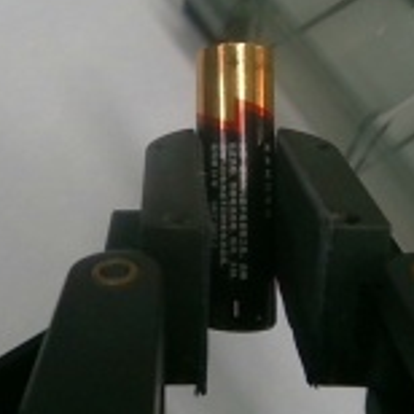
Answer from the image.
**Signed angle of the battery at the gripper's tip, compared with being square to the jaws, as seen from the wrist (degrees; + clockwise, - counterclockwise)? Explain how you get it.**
Ends: upper (235, 43); lower (246, 329)
Axis, lower to upper (right, down, forward): (-0.03, -1.00, 0.07)
Fingers: (-0.04, -0.39, 0.92)
Result: -2

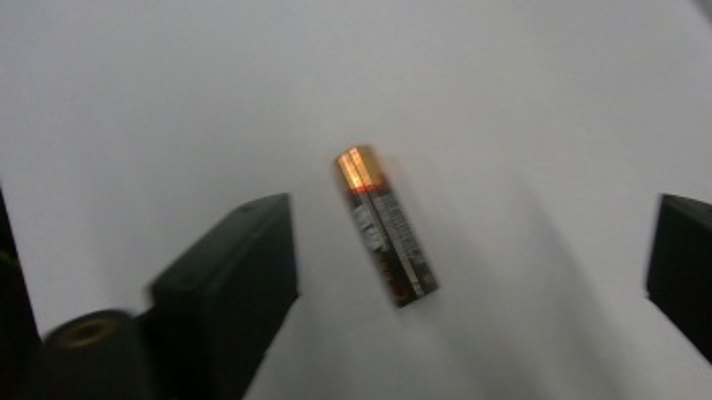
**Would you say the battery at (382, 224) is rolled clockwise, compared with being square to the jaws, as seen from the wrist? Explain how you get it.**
Ends: upper (347, 150); lower (418, 298)
Axis, lower to upper (right, down, forward): (-0.40, -0.87, 0.29)
Fingers: (0.15, -0.31, 0.94)
Result: No.

